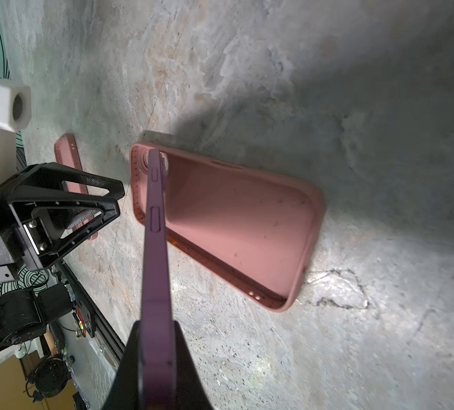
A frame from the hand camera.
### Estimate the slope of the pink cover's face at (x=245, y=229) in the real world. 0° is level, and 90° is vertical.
0 deg

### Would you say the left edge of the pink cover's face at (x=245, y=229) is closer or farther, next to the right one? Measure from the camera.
Farther

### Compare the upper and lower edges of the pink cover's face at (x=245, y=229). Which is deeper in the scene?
Lower

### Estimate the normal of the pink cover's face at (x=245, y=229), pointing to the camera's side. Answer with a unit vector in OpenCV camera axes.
x=-0.55, y=0.25, z=-0.80

